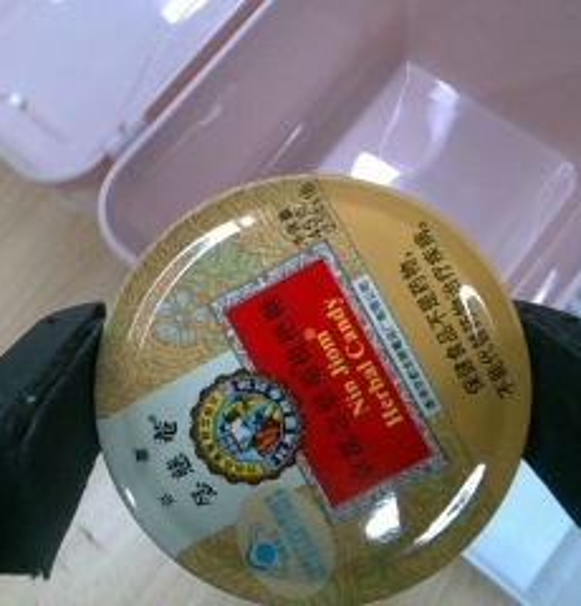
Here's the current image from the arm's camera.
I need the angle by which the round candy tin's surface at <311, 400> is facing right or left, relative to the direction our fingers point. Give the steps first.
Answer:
Normal (right, down, forward): (0.04, -0.01, -1.00)
Fingers: (-0.07, -0.30, 0.95)
Result: Left by 2 deg.
